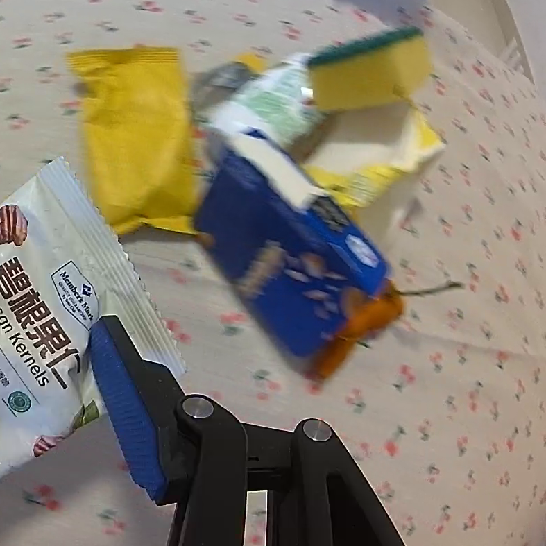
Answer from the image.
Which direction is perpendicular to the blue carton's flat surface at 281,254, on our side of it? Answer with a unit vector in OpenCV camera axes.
(-0.54, 0.45, -0.71)
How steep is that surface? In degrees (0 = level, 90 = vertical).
72°
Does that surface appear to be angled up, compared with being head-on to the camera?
no
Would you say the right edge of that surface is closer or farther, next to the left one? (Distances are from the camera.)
closer
